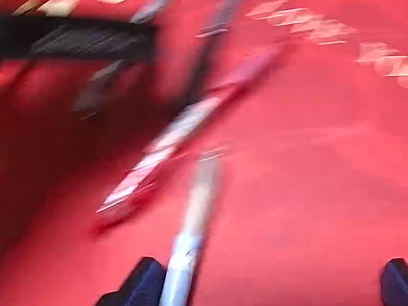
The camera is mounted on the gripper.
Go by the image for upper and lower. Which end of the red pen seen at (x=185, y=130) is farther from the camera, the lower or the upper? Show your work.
Ends: upper (x=277, y=42); lower (x=100, y=225)
Axis, lower to upper (right, down, forward): (0.63, -0.70, 0.33)
Result: Upper.
